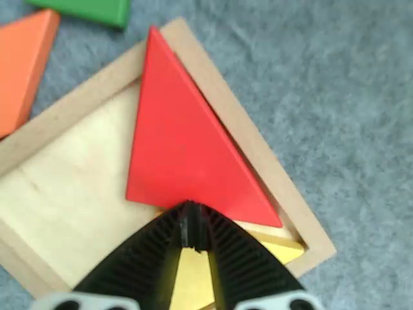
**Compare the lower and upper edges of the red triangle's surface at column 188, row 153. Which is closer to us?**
upper

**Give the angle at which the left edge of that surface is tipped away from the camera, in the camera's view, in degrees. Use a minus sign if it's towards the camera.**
6

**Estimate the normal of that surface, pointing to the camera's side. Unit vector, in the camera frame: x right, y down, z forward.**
x=-0.04, y=0.31, z=-0.95

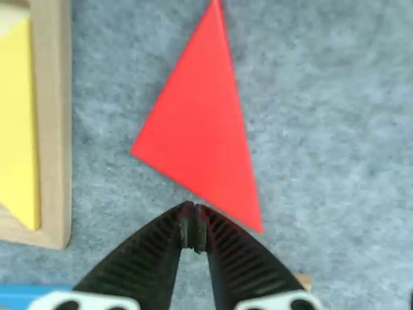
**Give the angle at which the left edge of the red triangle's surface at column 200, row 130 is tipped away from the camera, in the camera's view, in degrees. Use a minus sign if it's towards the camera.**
8

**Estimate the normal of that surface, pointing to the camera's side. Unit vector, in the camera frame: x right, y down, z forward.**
x=-0.11, y=0.40, z=-0.91

